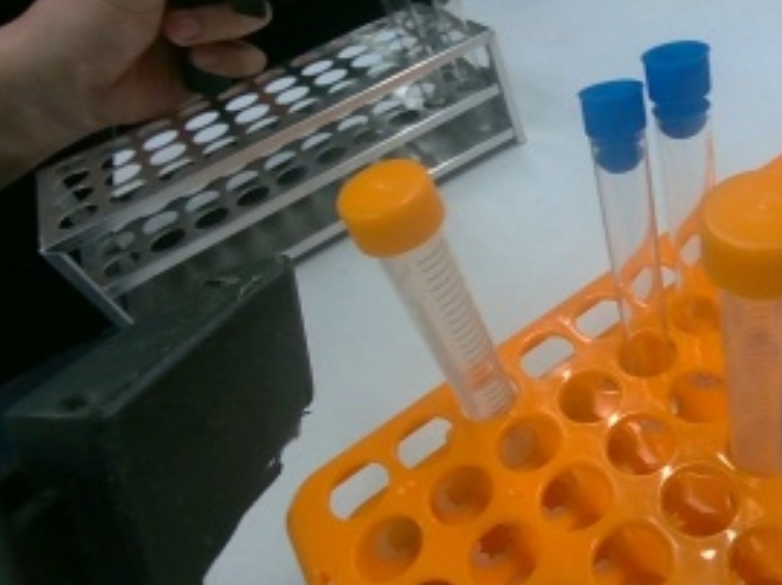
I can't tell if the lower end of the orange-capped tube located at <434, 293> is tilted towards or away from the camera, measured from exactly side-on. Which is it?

away

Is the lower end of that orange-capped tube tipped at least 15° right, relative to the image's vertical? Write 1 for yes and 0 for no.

1

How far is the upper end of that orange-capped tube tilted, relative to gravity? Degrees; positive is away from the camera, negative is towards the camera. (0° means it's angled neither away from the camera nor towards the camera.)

-4

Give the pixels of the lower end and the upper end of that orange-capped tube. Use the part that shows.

<496, 415> and <370, 166>

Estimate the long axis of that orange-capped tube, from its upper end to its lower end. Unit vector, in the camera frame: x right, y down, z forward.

x=0.37, y=0.66, z=0.66

